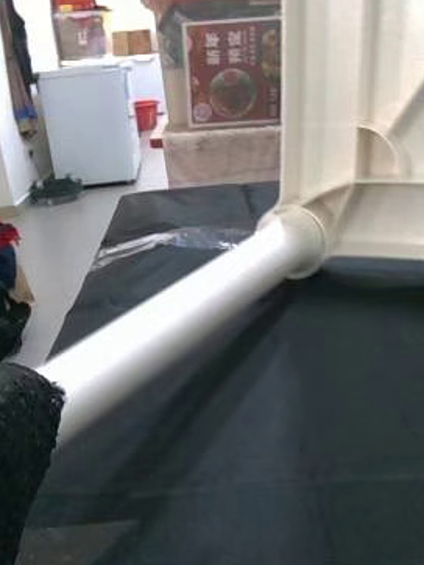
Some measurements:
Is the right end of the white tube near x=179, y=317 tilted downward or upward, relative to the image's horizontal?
Up.
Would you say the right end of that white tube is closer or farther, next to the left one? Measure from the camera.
Farther.
